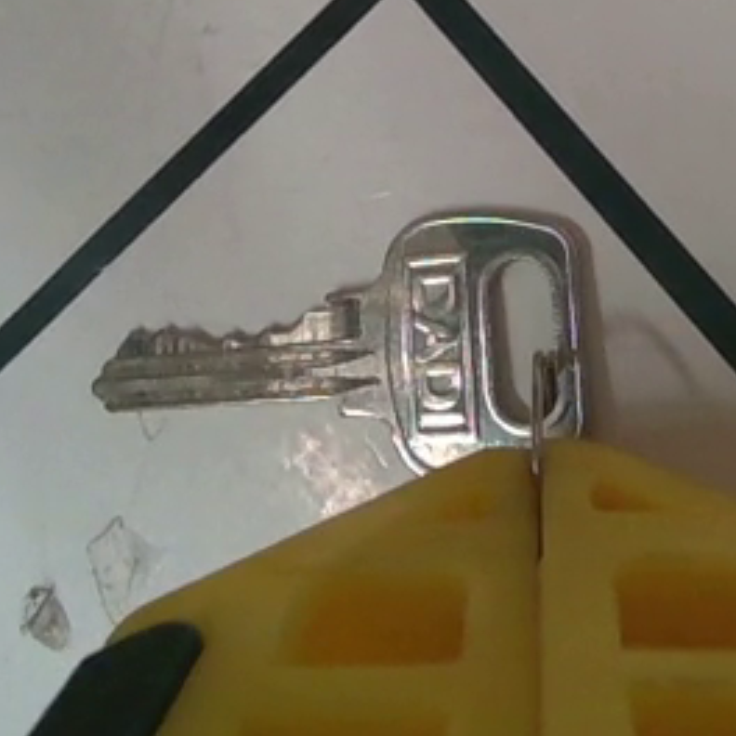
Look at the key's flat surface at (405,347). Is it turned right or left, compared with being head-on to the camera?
Left
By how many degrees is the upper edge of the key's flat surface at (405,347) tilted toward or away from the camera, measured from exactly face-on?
4° toward
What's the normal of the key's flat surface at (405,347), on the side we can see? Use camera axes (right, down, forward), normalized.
[-0.41, 0.08, -0.91]
